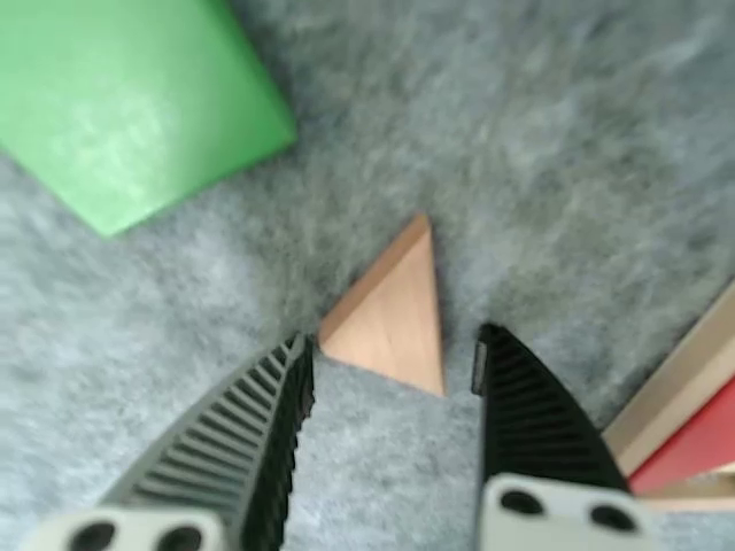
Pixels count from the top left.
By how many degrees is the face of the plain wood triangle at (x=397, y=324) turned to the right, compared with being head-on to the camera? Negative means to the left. 5
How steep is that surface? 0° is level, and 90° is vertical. 3 deg.
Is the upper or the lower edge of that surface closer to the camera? Upper.
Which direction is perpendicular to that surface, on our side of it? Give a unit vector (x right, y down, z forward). [0.02, 0.65, -0.76]
